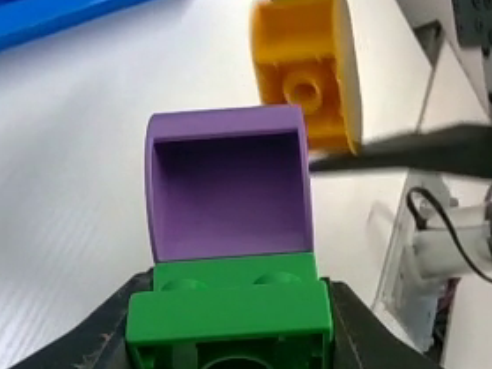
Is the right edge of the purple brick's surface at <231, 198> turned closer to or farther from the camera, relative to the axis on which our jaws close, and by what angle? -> 0 degrees
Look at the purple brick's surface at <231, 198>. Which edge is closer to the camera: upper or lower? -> The lower edge
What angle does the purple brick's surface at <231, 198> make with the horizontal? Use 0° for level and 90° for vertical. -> 52 degrees
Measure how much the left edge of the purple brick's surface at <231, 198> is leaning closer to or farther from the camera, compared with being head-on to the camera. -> Farther from the camera by 4 degrees
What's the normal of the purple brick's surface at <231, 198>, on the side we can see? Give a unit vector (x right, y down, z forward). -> [-0.04, -0.46, -0.89]
